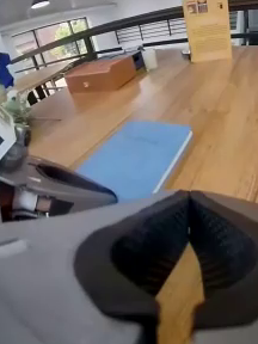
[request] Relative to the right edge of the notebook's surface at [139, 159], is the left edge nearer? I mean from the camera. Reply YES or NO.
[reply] NO
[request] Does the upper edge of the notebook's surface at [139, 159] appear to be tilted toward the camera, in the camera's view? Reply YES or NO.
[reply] NO
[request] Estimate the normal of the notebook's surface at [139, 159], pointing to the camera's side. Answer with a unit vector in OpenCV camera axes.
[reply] x=-0.33, y=-0.66, z=-0.67
